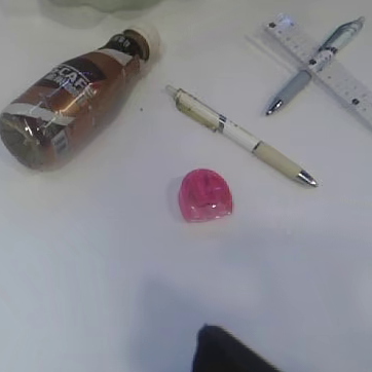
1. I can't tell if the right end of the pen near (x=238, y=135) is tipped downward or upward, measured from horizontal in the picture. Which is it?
Downward.
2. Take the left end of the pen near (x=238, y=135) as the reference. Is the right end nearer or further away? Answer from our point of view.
Nearer.
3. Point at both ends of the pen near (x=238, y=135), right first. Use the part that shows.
(x=316, y=185) and (x=165, y=88)
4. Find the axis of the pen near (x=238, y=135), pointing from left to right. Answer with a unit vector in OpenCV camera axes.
[0.78, 0.59, -0.22]
